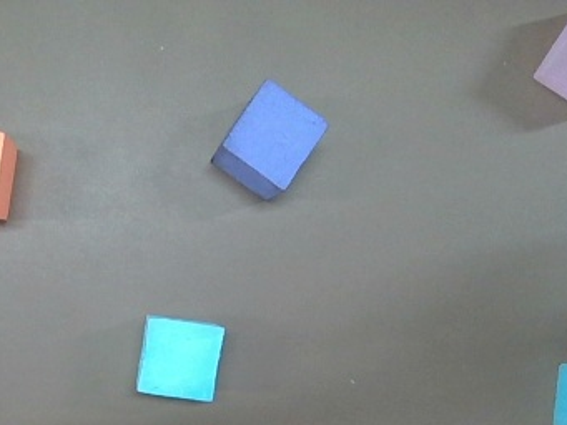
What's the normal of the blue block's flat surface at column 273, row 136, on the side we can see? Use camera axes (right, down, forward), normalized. [0.22, -0.10, -0.97]
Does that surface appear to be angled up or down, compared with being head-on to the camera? up
